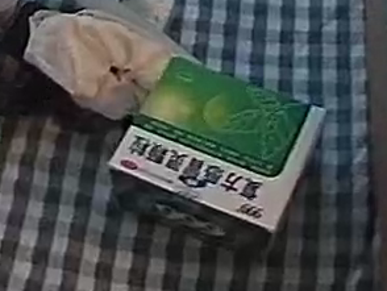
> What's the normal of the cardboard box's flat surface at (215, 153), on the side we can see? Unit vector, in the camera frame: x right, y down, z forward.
[0.01, -0.37, -0.93]
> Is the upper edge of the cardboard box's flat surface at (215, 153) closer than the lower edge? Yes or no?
No.
